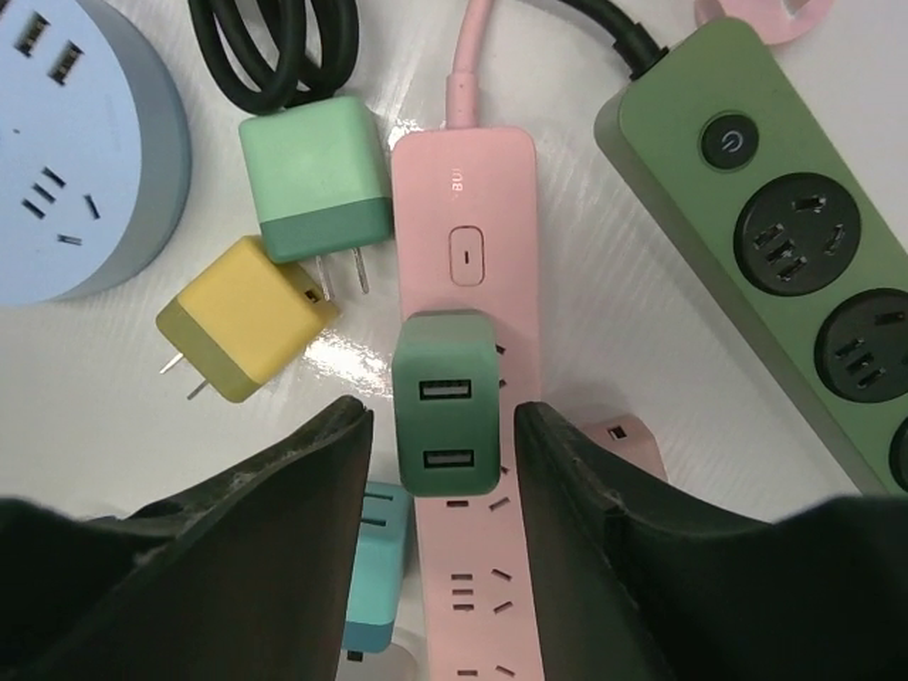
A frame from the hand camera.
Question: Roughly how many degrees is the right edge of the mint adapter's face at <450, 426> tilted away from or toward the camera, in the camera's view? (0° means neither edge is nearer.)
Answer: 1° toward the camera

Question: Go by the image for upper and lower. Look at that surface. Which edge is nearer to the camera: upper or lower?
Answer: the upper edge

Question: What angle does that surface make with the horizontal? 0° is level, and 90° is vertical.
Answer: 2°

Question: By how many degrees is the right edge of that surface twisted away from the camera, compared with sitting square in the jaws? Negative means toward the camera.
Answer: -1

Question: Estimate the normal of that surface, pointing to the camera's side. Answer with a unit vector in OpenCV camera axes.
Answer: (-0.01, 0.21, -0.98)

